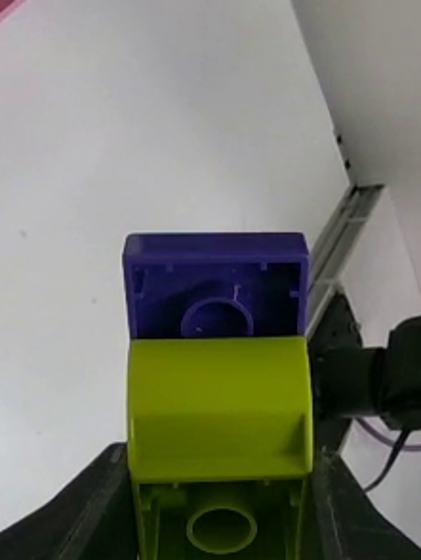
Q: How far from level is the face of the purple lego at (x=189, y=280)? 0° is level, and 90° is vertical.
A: 62 degrees
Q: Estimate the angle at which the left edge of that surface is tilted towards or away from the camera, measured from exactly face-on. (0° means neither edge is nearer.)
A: towards the camera by 1 degree
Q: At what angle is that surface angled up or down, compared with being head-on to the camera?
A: down by 28 degrees
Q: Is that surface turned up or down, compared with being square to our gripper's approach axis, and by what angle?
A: up by 15 degrees
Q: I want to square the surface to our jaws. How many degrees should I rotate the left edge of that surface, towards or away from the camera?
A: turn it away from the camera by 5 degrees
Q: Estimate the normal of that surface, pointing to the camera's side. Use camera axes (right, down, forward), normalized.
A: [0.05, 0.47, -0.88]
